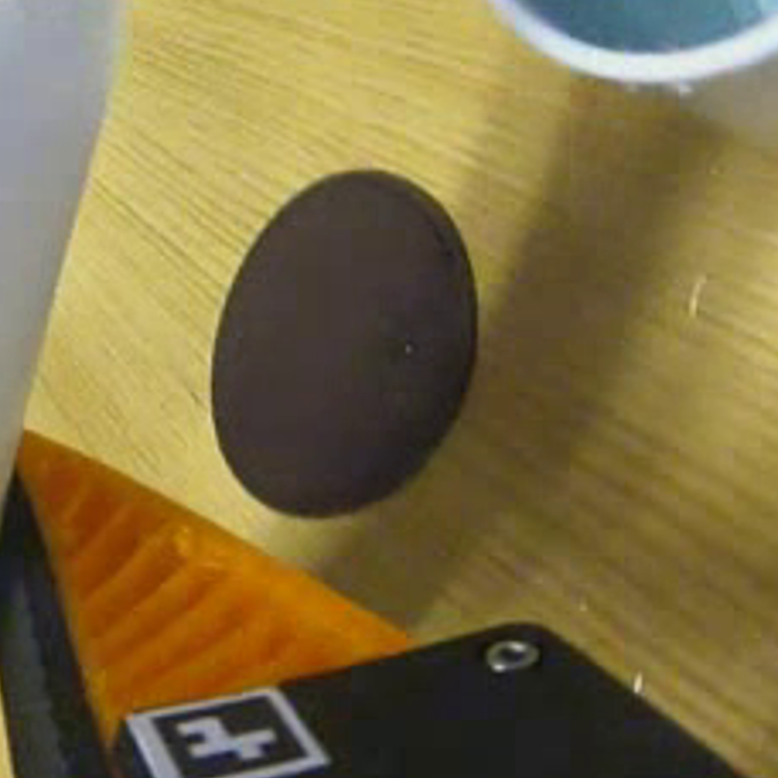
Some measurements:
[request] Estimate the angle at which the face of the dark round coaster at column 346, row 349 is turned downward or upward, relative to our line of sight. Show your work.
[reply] Normal (right, down, forward): x=-0.70, y=-0.06, z=-0.71
Result: Up by 7°.
